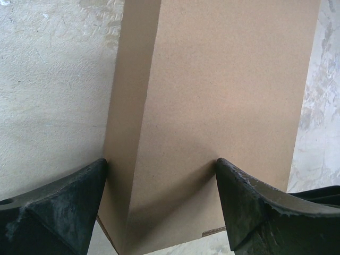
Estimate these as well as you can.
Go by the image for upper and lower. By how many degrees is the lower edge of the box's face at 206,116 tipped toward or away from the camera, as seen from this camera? Away by 6 deg
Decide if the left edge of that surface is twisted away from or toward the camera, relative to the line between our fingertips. Toward
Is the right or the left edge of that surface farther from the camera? Right
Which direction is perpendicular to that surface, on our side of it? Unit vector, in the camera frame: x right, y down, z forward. x=0.56, y=0.12, z=-0.82
